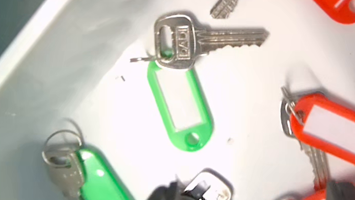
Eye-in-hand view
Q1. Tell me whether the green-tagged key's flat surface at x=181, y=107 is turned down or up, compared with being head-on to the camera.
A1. down

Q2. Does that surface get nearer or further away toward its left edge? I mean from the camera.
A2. further away

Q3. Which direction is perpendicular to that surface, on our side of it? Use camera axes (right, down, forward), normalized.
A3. [-0.32, 0.35, -0.88]

